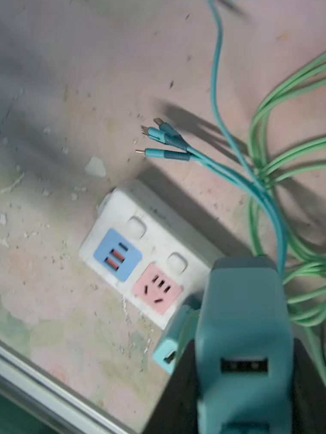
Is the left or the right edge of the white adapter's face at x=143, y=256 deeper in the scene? Left
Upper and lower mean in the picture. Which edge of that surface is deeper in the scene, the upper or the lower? Lower
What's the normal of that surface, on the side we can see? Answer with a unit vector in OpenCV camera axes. (-0.42, 0.35, -0.84)
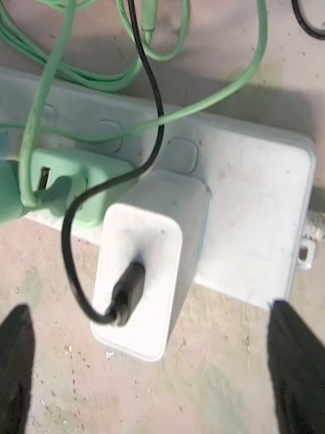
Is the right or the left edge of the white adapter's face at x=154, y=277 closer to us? Right
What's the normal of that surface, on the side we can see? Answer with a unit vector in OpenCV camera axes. (-0.32, 0.34, -0.88)
